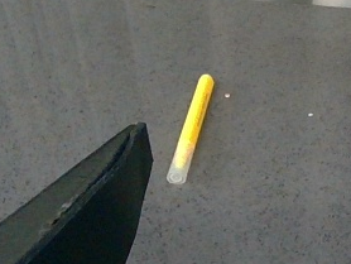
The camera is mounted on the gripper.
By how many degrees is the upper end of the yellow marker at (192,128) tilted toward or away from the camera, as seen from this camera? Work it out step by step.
Ends: upper (208,75); lower (174,183)
Axis, lower to upper (right, down, forward): (0.23, -0.71, 0.66)
Result: Away from the camera by 43 degrees.

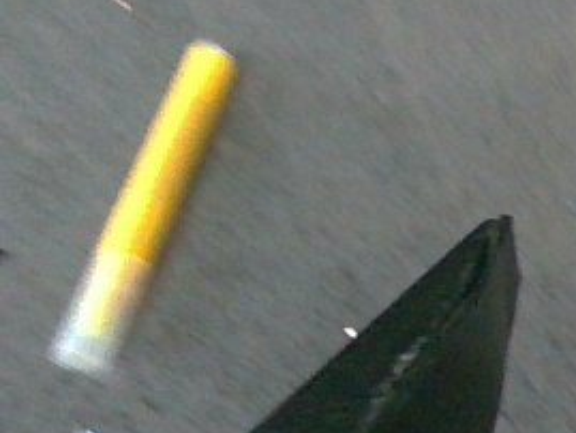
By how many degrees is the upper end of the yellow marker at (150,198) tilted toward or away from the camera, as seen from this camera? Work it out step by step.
Ends: upper (217,45); lower (74,370)
Axis, lower to upper (right, down, forward): (0.23, -0.86, 0.45)
Result: Away from the camera by 26 degrees.

